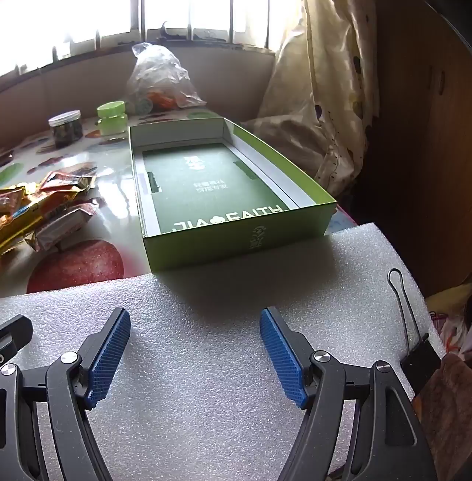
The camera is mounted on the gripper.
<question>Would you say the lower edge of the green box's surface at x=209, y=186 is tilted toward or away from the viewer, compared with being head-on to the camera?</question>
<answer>toward the viewer</answer>
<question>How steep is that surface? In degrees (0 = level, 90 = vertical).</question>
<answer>1°</answer>
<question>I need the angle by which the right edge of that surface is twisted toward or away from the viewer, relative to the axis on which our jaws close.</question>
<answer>toward the viewer by 1°</answer>
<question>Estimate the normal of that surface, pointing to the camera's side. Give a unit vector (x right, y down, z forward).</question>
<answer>[0.12, -0.71, -0.69]</answer>
